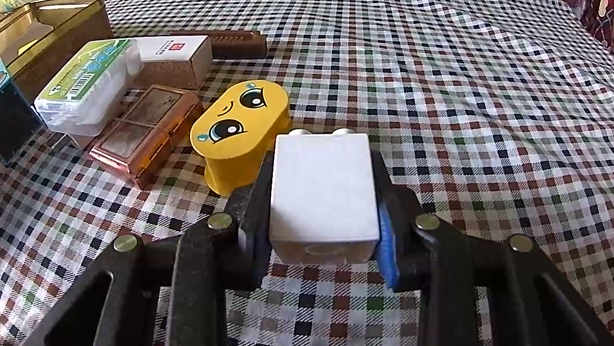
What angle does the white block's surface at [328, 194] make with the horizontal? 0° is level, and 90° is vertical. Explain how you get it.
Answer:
Normal (right, down, forward): x=-0.09, y=-0.47, z=-0.88
Up: x=-0.04, y=-0.62, z=-0.79
Result: 10 degrees
